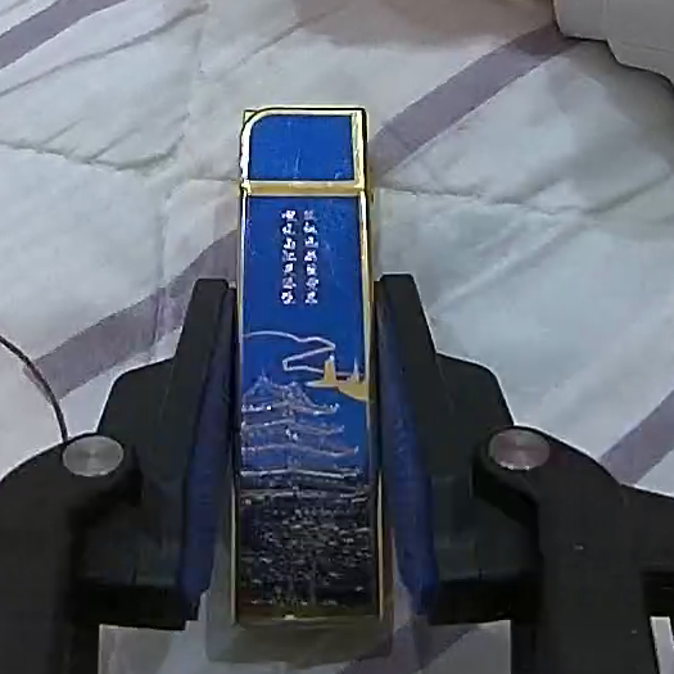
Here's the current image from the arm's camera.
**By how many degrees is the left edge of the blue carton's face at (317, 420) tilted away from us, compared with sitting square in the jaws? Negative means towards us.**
1

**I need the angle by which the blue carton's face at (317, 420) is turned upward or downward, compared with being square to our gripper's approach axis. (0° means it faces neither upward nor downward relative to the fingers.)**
43 degrees up.

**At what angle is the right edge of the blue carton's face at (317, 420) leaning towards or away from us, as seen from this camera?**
2 degrees away.

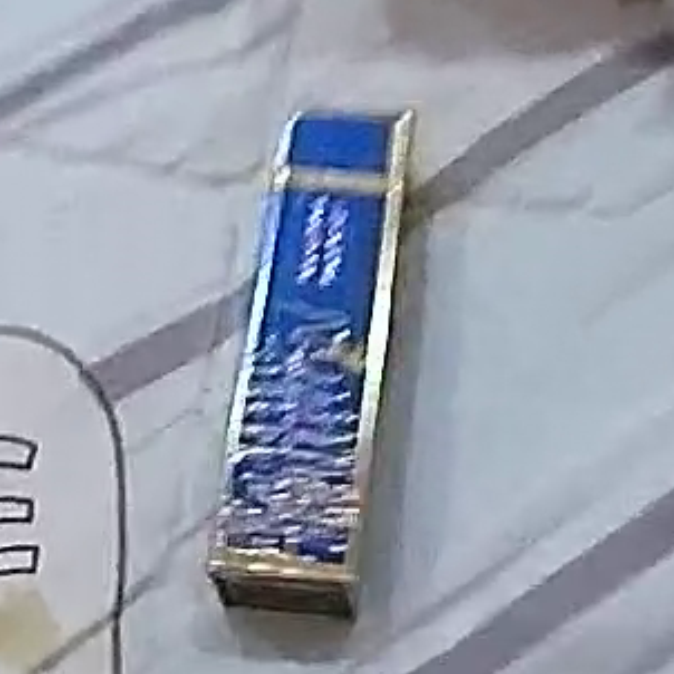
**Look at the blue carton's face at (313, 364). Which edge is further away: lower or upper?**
Upper.

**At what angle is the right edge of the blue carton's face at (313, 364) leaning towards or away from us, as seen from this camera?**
8 degrees towards.

